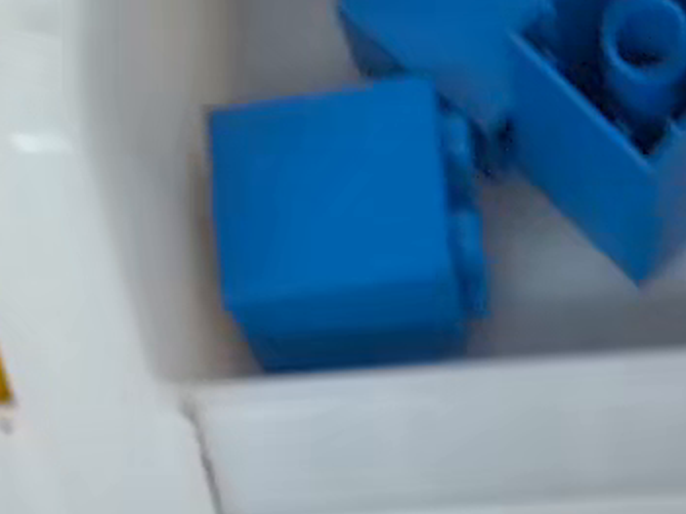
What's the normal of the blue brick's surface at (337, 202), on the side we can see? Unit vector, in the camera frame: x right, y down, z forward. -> x=-0.18, y=-0.44, z=-0.88
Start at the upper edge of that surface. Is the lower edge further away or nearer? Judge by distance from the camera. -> Nearer
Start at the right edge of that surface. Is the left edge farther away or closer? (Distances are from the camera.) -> Farther away
